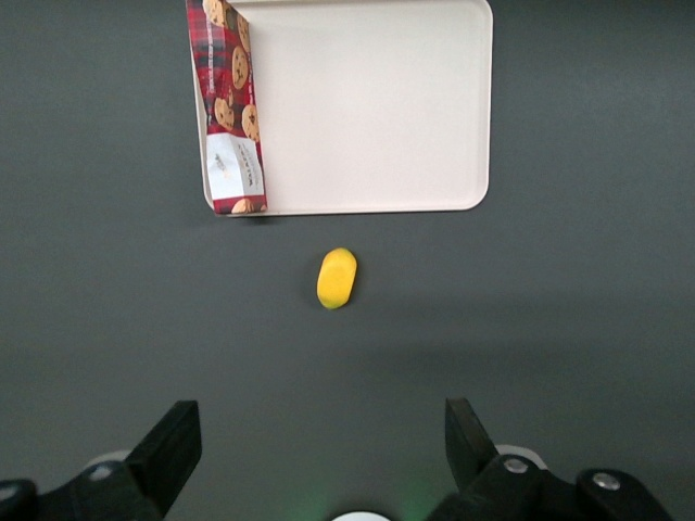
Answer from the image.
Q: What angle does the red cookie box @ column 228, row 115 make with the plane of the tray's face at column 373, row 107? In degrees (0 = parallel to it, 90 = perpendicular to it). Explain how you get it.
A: Ends: lower column 239, row 214; upper column 215, row 0
Axis, upper to lower (right, down, forward): (0.06, 0.98, 0.21)
Other normal: (-0.06, 0.17, -0.98)
Result: 2°
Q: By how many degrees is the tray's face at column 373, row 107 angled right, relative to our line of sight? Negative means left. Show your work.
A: Normal (right, down, forward): (-0.06, 0.17, -0.98)
Result: 0
